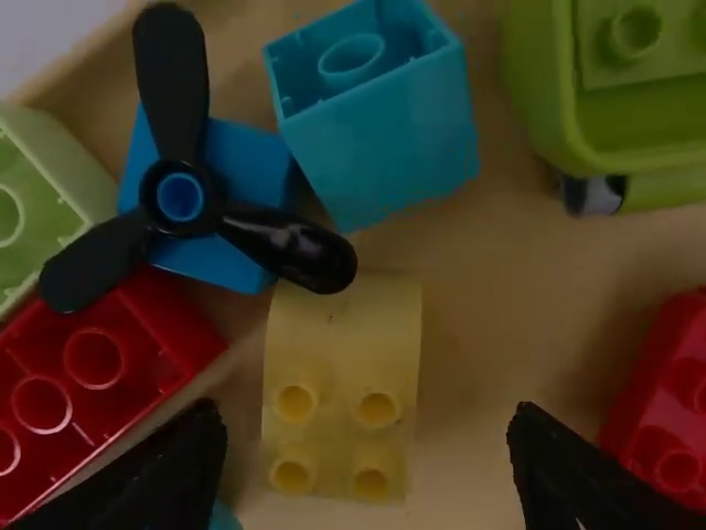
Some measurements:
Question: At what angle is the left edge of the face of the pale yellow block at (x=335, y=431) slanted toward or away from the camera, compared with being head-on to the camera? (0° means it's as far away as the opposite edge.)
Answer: 8° away

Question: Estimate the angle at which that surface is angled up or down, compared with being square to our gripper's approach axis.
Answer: 21° up

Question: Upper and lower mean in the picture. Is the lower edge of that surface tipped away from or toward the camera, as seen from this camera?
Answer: away

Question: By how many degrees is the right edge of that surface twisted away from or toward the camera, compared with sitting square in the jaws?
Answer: 4° toward

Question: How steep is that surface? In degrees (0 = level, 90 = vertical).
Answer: 3°

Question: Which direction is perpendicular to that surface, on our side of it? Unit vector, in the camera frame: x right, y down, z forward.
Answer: [-0.09, 0.08, -0.99]

